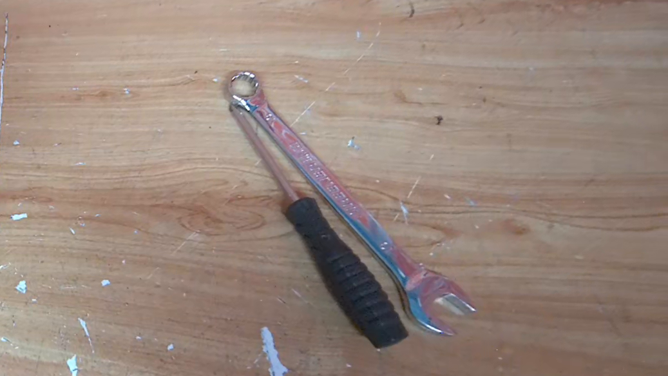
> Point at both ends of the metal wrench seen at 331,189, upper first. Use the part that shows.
230,78 and 460,330
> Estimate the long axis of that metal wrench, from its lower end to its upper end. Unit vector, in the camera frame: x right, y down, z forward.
[-0.62, -0.76, 0.17]
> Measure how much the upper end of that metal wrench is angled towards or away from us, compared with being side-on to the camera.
11° away
